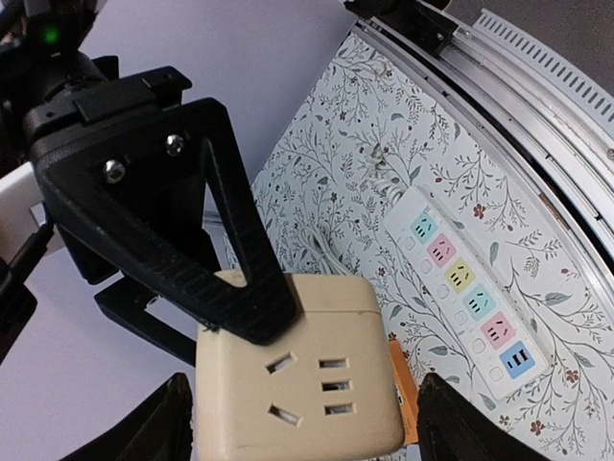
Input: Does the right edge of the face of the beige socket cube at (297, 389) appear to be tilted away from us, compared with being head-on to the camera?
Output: Yep
